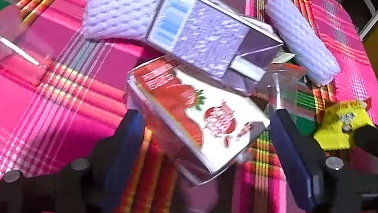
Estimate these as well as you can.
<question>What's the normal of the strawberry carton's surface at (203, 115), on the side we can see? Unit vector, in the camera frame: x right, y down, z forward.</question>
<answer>(0.22, -0.57, -0.79)</answer>
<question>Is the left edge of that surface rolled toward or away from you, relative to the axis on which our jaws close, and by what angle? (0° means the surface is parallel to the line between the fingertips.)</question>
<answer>toward by 16°</answer>
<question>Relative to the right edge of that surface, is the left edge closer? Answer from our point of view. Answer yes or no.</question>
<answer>yes</answer>
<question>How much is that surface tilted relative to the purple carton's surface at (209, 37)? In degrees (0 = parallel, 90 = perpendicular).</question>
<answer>66°</answer>
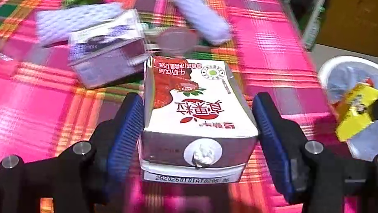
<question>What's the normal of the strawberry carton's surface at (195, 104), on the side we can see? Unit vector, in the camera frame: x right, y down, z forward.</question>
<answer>(0.08, -0.74, -0.67)</answer>
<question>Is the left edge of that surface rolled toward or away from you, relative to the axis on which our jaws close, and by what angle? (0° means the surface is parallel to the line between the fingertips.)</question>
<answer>toward by 5°</answer>
